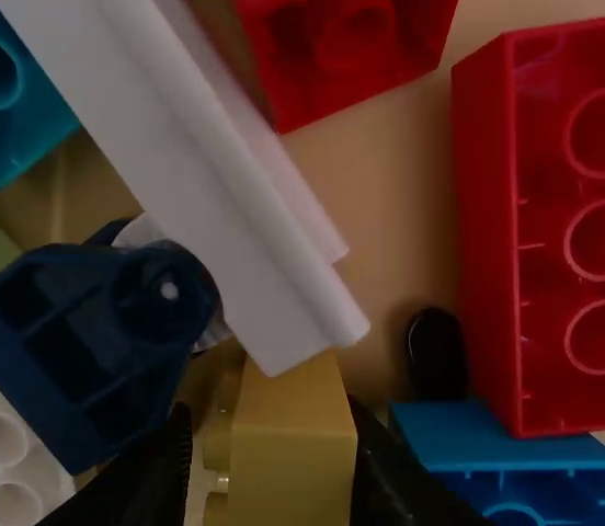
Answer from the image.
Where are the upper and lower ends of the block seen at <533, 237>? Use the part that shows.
<532, 27> and <533, 439>
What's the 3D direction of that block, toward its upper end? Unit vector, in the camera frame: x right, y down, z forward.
x=-0.11, y=-0.97, z=-0.20
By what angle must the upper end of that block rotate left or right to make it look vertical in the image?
0 degrees.
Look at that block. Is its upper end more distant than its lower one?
No.
